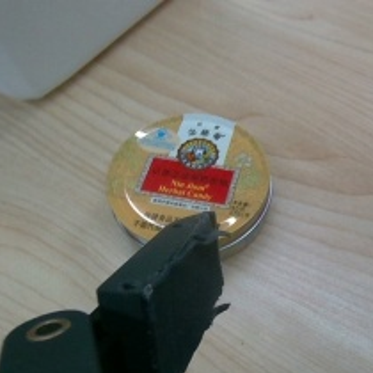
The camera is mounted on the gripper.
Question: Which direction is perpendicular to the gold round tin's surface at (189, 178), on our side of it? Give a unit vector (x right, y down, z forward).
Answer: x=-0.17, y=-0.53, z=-0.83

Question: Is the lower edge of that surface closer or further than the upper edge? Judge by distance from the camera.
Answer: Closer

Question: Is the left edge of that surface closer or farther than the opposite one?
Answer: Farther

